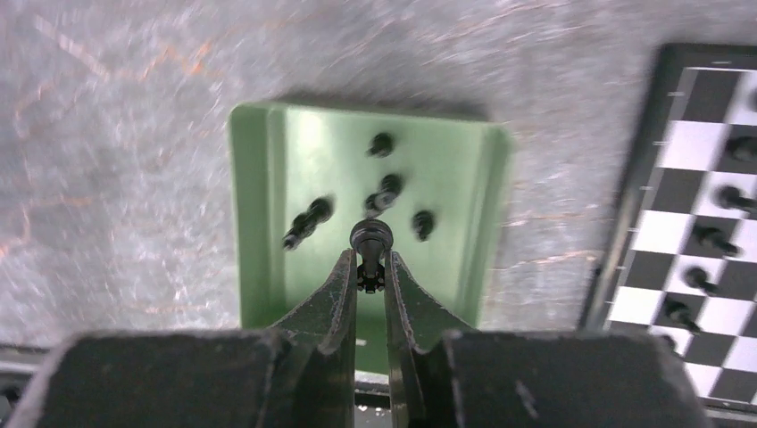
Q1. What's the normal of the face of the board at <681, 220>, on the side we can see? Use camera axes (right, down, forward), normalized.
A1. (-0.14, 0.34, -0.93)

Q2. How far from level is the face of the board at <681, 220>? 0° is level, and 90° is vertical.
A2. 0 degrees.

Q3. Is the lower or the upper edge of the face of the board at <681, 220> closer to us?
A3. Upper.

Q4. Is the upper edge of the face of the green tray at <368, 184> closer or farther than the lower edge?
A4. Closer.

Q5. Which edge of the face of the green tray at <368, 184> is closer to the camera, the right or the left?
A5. Right.

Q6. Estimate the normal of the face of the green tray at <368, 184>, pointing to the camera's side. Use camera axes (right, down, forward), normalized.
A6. (-0.13, 0.35, -0.93)

